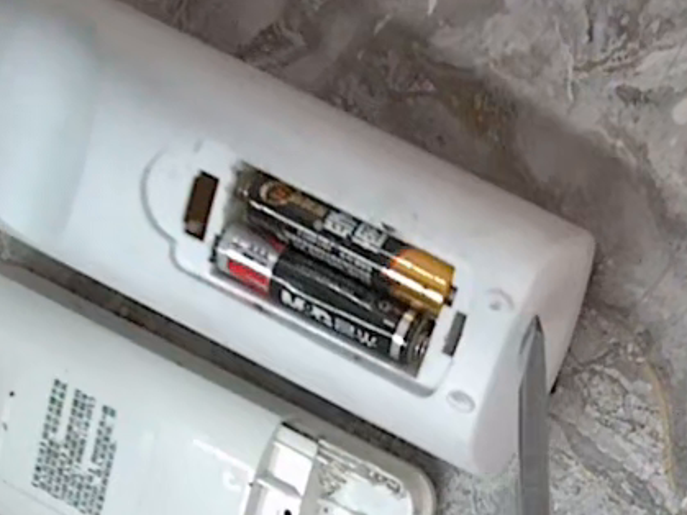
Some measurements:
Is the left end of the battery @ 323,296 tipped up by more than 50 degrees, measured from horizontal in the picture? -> no
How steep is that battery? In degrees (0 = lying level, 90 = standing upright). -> 8 degrees
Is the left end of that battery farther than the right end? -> yes
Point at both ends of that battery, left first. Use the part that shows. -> 215,238 and 425,352
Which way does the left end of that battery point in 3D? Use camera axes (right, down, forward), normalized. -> [-0.85, -0.41, 0.32]
